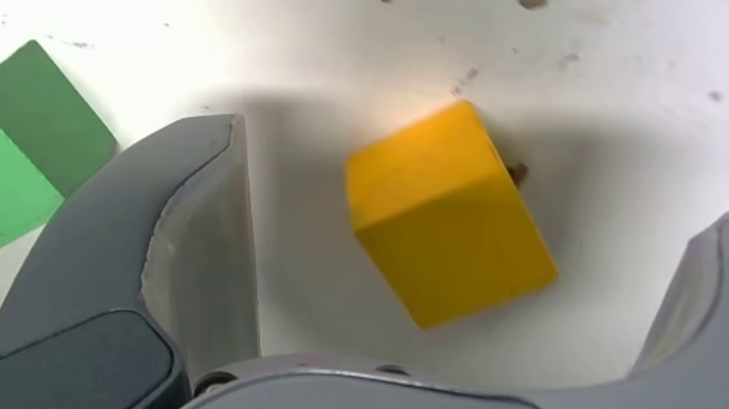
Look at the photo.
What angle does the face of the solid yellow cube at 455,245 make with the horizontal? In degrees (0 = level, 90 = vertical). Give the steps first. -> Normal (right, down, forward): (0.11, 0.48, -0.87)
Up: (0.06, 0.56, -0.83)
Result: 6 degrees
